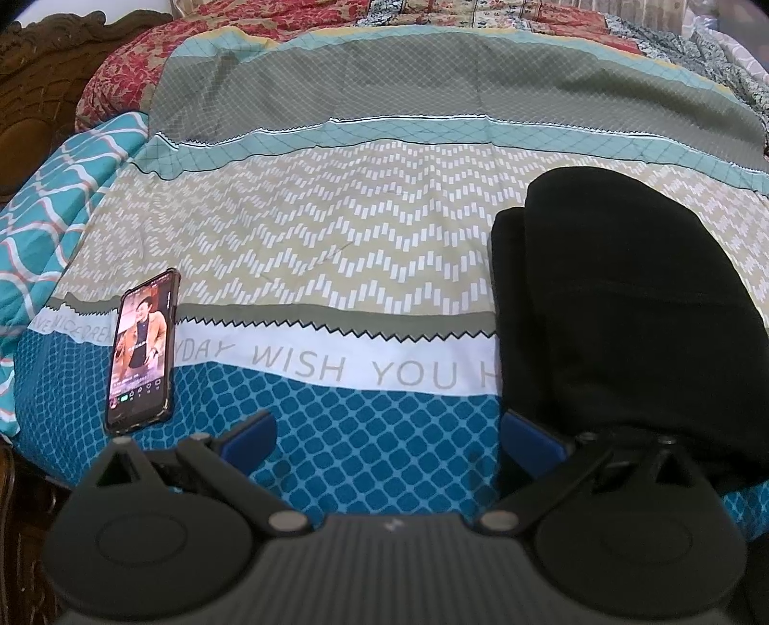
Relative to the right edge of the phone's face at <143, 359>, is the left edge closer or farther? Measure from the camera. Farther
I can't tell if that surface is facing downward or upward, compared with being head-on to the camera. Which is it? Upward
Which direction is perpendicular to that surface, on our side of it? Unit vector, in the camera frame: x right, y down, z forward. [-0.13, -0.60, -0.79]
